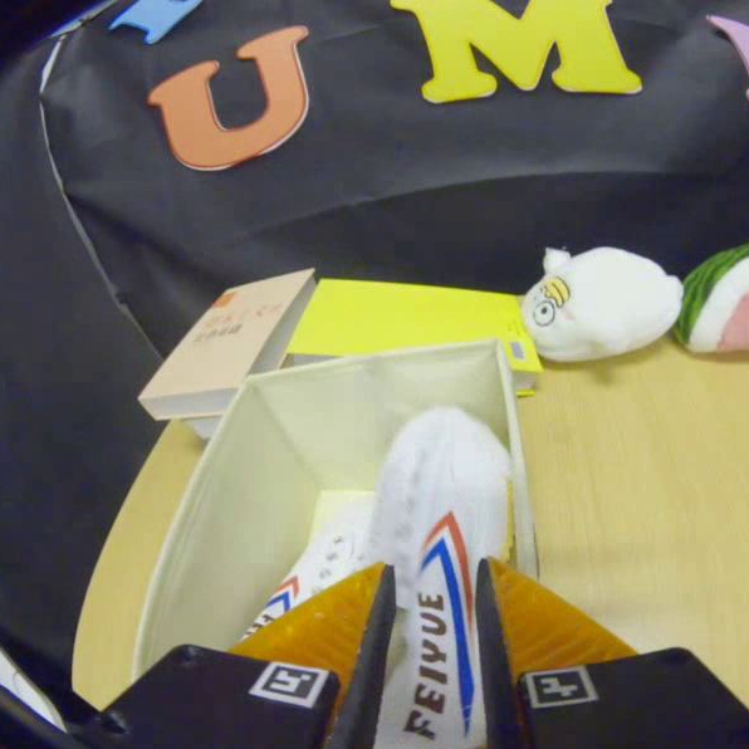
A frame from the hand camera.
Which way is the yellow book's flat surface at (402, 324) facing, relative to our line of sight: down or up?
Up.
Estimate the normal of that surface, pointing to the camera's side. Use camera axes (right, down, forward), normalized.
[-0.01, -0.72, -0.69]
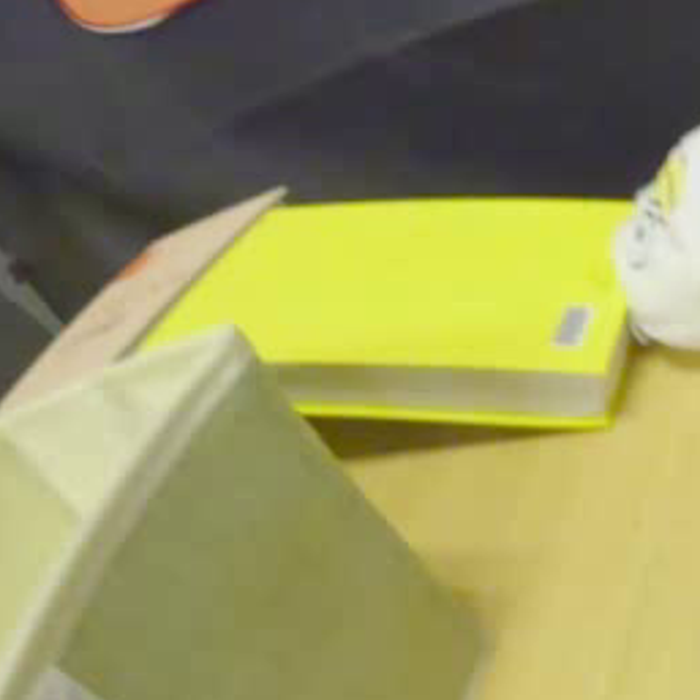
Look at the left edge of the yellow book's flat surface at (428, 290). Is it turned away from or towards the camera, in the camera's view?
Away.
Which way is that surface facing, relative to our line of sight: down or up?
Up.
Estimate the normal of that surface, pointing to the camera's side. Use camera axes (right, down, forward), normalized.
[-0.30, -0.76, -0.58]
